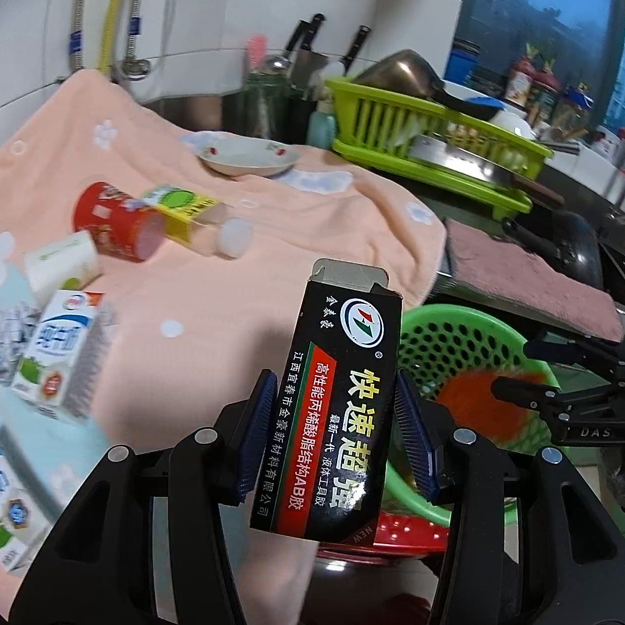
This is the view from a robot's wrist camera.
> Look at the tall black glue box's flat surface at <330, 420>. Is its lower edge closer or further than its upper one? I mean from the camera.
Closer.
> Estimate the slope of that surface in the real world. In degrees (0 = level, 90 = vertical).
9 degrees.
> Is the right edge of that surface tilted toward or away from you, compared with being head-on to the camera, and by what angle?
8 degrees away from me.
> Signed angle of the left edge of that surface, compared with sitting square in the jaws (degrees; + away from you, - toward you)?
-8
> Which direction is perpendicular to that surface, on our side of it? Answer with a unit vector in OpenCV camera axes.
(0.08, -0.54, -0.84)
